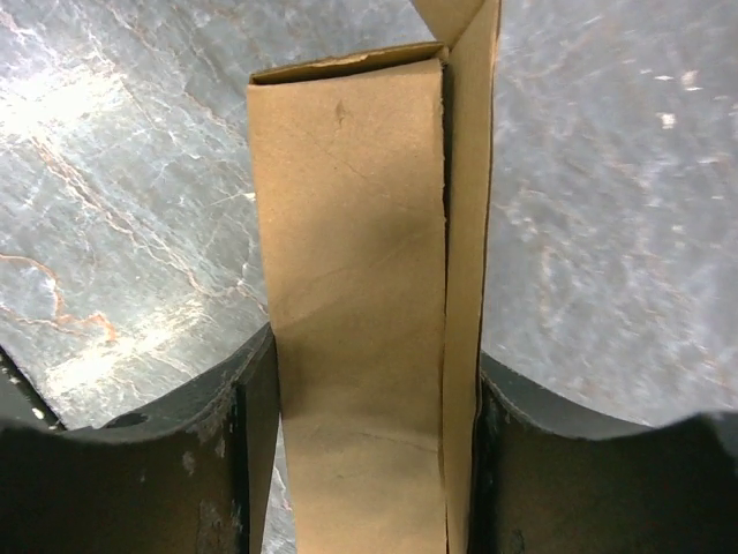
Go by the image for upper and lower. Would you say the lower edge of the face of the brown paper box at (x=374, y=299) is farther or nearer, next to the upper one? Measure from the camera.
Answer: Farther.
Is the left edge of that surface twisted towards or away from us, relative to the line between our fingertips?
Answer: Away from us.
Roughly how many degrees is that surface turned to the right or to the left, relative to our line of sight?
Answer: To the left by 8 degrees.
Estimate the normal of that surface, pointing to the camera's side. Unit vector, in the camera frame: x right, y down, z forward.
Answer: (-0.14, 0.29, -0.95)
